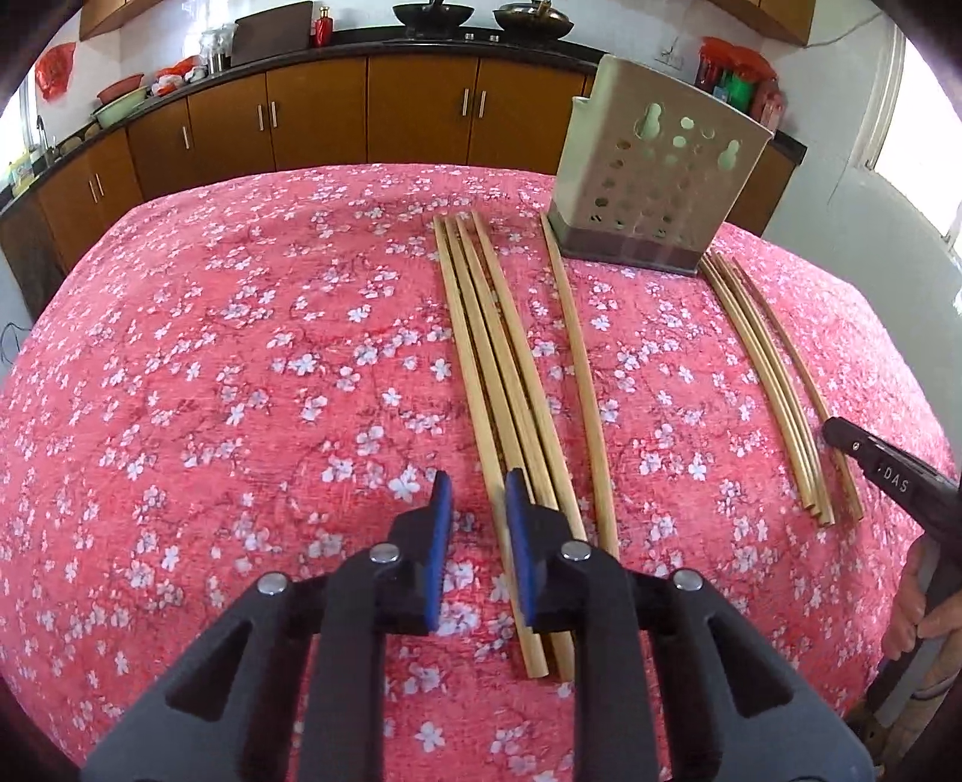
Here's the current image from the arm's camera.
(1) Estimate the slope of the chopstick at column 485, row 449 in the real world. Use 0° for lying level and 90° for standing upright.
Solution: 1°
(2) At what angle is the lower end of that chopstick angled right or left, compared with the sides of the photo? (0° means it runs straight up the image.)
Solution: right by 12°
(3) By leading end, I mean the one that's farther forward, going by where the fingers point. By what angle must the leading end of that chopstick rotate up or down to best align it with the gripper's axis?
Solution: turn it down by 41°
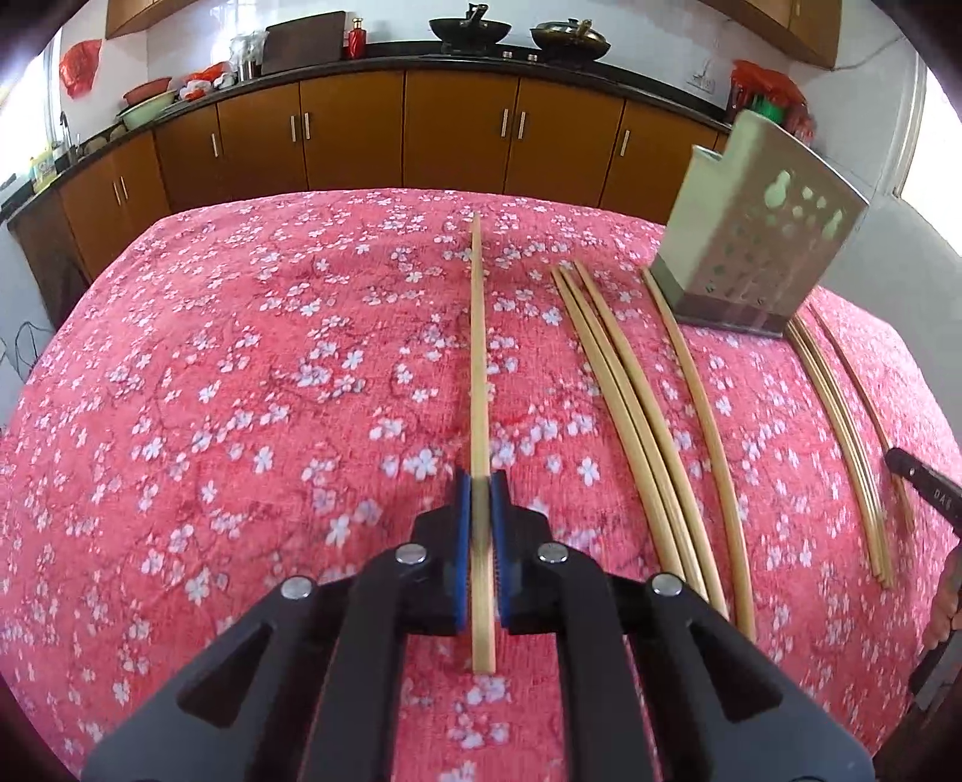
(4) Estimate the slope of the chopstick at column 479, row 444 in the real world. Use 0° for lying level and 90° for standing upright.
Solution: 1°
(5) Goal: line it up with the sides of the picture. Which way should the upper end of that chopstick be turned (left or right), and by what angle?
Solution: turn it right by 1°
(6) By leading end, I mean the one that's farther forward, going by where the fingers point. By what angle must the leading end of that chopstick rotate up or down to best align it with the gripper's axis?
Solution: turn it down by 36°
